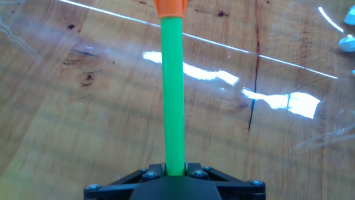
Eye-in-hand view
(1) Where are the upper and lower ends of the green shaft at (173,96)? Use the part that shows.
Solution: (171,17) and (176,175)
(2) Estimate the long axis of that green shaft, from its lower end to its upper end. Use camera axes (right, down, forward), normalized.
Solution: (-0.03, -0.99, -0.10)
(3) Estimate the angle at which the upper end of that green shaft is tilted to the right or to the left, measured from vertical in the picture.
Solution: to the left by 2°
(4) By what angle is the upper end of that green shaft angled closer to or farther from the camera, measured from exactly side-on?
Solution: closer to the camera by 6°
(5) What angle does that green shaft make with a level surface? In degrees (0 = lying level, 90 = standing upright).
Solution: 27°
